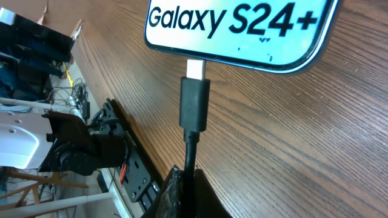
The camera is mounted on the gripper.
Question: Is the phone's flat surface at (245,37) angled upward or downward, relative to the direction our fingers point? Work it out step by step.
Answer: Normal (right, down, forward): x=-0.57, y=0.02, z=-0.82
Fingers: x=0.00, y=-0.42, z=0.91
Result: Up.

